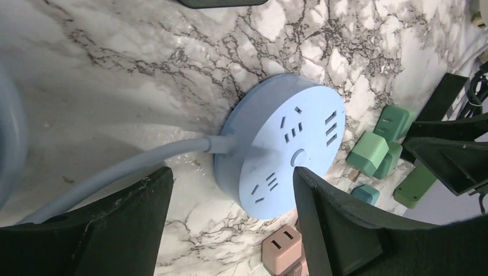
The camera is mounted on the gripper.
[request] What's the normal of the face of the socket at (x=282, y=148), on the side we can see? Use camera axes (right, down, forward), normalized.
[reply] [0.59, 0.43, -0.68]
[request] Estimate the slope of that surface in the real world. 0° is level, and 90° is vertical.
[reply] 0°.
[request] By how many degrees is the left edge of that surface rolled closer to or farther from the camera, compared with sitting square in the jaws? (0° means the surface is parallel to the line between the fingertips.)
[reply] 36° closer.
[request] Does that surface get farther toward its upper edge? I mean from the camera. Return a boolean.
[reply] False
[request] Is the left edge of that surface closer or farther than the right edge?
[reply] Closer.
